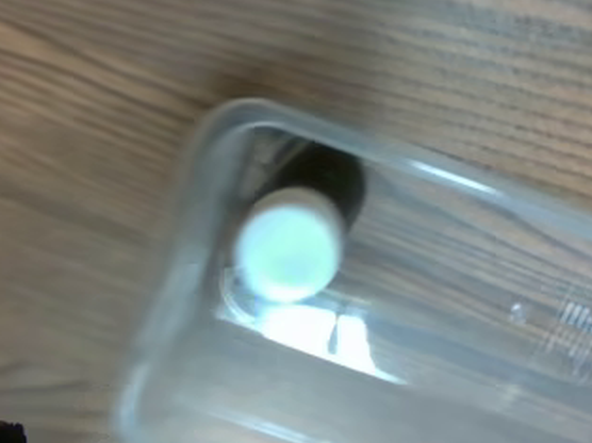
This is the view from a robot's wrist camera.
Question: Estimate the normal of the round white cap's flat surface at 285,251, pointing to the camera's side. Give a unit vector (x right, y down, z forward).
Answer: [-0.07, 0.30, -0.95]

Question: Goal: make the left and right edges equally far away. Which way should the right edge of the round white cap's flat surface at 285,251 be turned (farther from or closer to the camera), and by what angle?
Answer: turn it 5° farther from the camera

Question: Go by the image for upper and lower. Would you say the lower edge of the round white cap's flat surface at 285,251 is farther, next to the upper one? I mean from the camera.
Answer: yes

